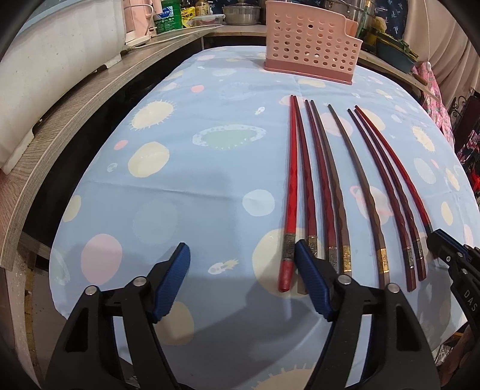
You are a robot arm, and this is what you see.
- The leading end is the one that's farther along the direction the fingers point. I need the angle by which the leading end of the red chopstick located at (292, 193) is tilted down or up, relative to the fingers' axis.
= up by 43 degrees
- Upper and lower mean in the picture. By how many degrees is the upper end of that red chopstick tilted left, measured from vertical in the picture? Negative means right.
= -3
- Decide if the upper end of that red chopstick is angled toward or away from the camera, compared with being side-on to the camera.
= away
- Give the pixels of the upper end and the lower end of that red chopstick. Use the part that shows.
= (291, 95) and (282, 292)
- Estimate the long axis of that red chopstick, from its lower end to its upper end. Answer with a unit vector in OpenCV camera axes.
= [0.19, -0.84, 0.51]
